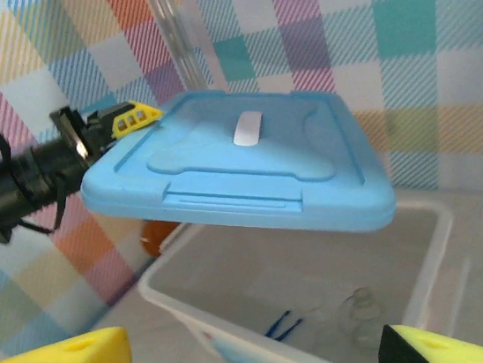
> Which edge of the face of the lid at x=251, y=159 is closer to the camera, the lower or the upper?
Lower
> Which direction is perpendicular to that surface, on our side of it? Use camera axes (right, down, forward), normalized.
(-0.02, -0.88, -0.48)
